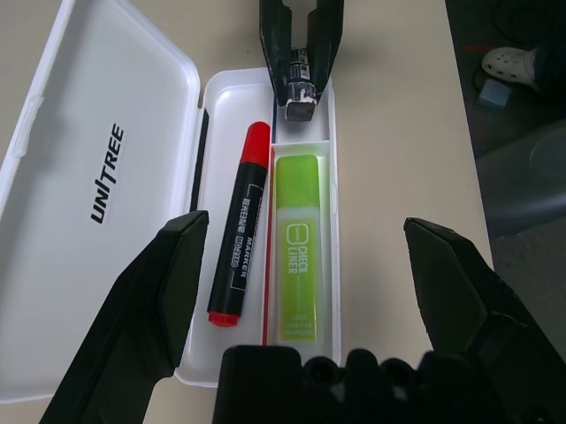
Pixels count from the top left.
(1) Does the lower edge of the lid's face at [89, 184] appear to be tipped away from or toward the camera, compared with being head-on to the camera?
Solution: Toward.
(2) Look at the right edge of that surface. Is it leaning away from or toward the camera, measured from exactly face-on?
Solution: Away.
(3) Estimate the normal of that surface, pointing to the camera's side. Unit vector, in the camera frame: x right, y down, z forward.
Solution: x=0.86, y=-0.15, z=-0.48
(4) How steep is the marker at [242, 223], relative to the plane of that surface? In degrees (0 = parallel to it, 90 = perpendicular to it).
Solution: 5 degrees.
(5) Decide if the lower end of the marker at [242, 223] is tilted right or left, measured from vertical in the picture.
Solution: Left.
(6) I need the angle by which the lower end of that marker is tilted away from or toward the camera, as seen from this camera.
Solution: Toward by 20 degrees.
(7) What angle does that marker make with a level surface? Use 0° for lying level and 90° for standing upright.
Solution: 0 degrees.
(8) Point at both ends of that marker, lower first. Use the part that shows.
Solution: [221, 326] and [262, 122]
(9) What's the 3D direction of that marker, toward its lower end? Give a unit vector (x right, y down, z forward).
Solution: x=-0.15, y=0.92, z=-0.36
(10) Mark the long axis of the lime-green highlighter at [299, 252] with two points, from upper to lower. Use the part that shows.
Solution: [297, 155] and [300, 355]
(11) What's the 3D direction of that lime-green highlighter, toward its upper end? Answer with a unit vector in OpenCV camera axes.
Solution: x=0.00, y=-0.93, z=0.36
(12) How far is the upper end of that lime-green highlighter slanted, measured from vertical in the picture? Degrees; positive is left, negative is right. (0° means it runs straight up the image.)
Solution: 1
